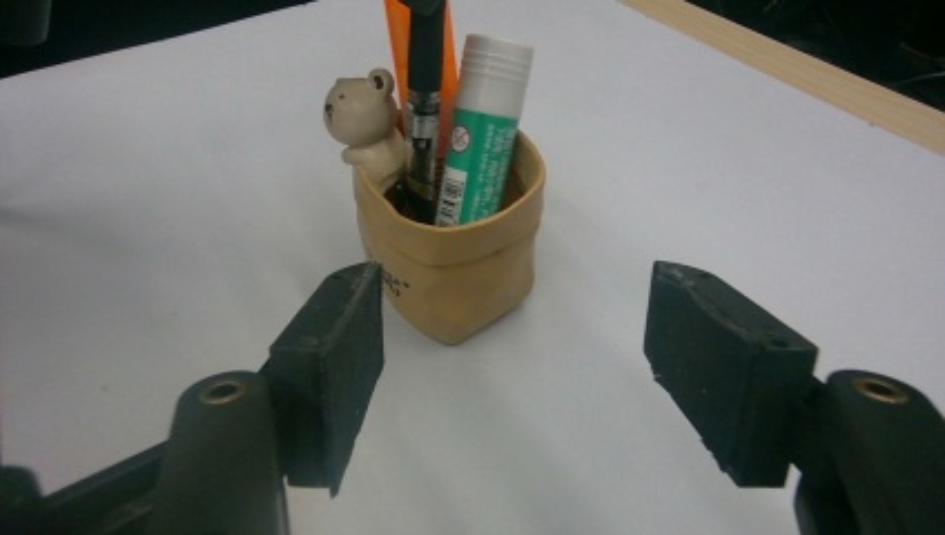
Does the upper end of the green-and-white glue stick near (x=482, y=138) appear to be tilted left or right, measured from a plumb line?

right

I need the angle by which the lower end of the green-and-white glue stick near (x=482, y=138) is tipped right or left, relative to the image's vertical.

10° left

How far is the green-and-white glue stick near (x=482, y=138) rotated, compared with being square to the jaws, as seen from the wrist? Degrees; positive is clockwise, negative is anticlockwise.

10

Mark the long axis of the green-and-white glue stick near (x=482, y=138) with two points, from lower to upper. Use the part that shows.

(x=466, y=229) and (x=500, y=39)

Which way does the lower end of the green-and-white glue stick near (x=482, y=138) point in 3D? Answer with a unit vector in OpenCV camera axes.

(-0.17, 0.93, 0.33)

